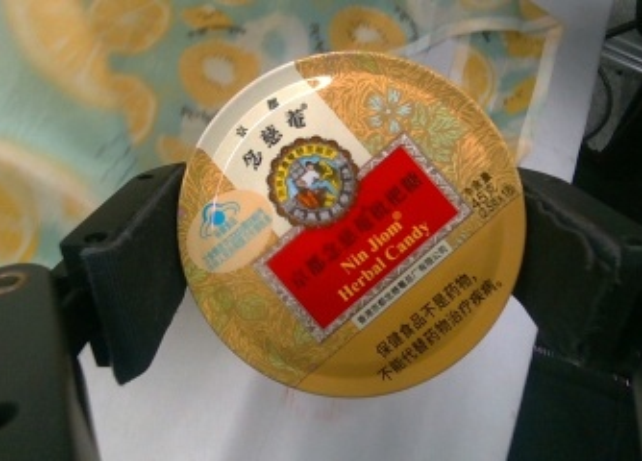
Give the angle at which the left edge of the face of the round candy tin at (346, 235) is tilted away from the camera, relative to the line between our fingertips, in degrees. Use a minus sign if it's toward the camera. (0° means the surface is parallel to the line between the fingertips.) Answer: 1
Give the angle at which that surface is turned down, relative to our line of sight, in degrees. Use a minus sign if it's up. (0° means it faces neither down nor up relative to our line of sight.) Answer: 2
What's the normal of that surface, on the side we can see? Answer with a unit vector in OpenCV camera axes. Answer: [-0.01, 0.03, -1.00]
